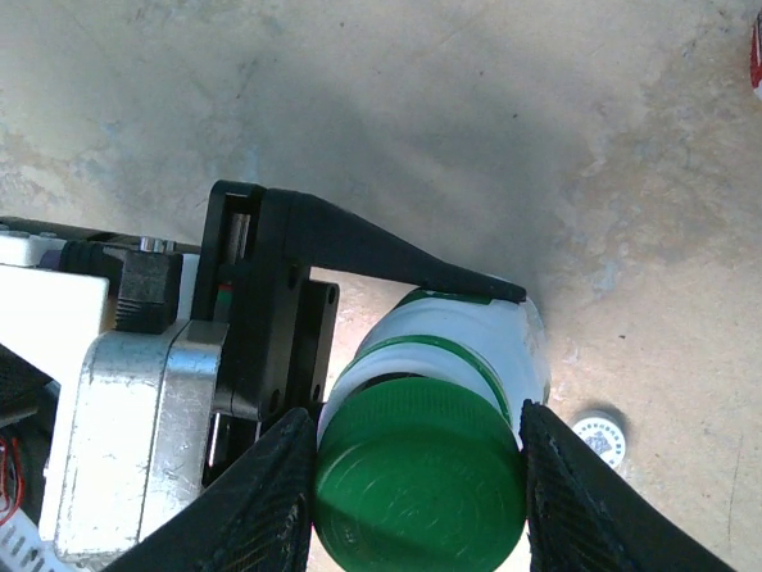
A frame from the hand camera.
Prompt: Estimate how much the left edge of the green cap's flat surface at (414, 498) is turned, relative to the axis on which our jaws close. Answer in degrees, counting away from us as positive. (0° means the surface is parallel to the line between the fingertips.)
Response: 0

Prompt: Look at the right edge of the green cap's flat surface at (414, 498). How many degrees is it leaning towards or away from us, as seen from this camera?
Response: 1 degree towards us.

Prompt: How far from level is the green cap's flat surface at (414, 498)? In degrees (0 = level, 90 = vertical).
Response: 15 degrees.

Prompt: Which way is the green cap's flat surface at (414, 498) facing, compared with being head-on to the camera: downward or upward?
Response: Downward.

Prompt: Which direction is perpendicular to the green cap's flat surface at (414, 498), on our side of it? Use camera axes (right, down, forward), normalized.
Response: (-0.08, 0.19, -0.98)

